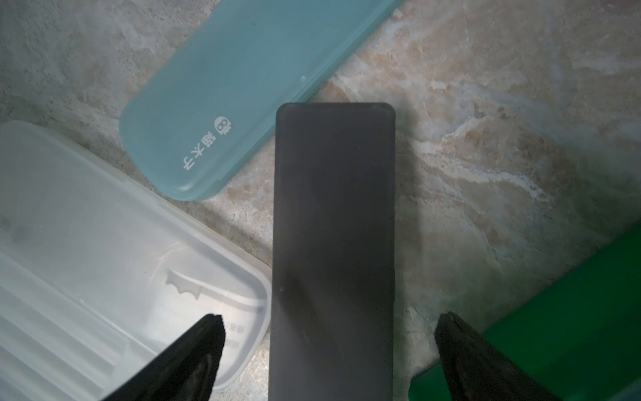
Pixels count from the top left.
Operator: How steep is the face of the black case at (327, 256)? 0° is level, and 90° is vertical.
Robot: 2°
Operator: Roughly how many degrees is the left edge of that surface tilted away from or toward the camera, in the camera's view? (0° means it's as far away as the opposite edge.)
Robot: away from the camera by 3°
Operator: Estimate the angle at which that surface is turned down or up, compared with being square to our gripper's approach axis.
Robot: up by 26°
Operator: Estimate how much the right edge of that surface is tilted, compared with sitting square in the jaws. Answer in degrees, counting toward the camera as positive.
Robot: 4
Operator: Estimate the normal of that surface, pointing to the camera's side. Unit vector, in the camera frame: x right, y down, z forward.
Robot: (-0.09, 0.02, -1.00)
